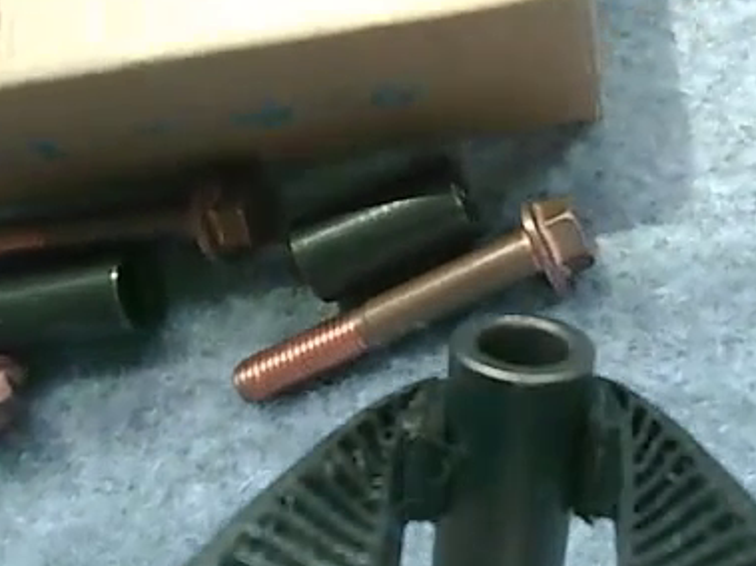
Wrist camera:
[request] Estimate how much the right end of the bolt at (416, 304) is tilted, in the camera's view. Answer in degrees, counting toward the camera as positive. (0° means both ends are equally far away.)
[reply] 18
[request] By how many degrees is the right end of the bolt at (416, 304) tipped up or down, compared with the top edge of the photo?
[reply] 25 deg up
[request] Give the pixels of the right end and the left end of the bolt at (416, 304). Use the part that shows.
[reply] (582, 225) and (237, 389)
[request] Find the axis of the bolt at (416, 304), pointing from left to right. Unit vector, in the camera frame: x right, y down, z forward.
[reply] x=0.85, y=-0.41, z=-0.33
